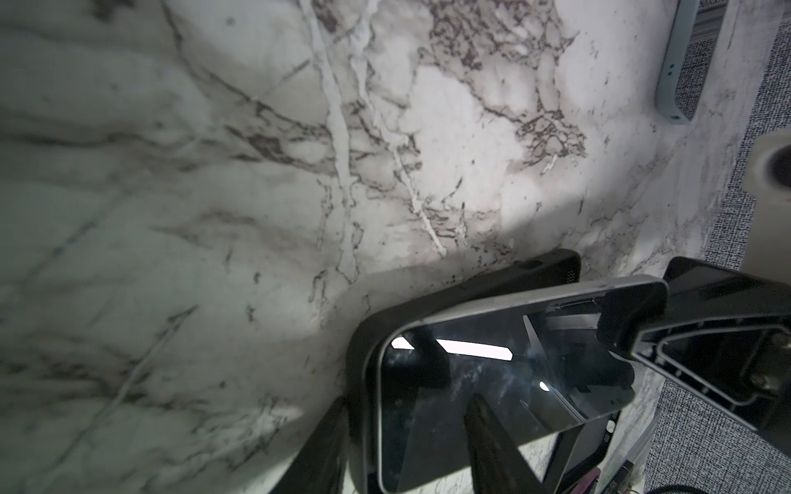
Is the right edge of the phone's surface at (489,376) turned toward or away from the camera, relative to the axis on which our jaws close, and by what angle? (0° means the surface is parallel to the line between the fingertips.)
Away from the camera by 25°.

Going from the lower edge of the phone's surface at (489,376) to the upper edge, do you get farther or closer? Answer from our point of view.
Closer.

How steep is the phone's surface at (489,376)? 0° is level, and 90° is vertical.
10°.

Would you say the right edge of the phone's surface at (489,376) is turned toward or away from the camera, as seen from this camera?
Away from the camera.

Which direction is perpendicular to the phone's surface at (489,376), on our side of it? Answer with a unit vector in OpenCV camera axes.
x=0.40, y=0.23, z=-0.89

